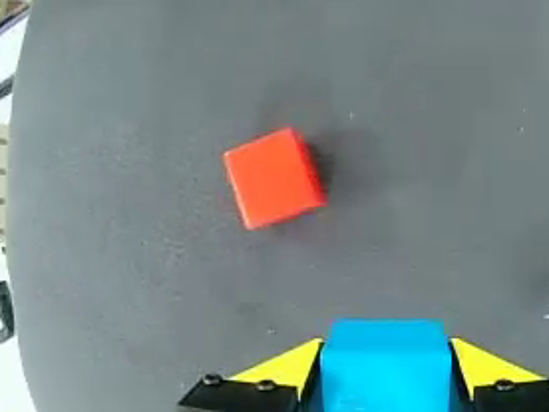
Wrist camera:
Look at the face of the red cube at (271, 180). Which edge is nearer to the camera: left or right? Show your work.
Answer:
Normal (right, down, forward): (-0.23, -0.01, -0.97)
Result: right
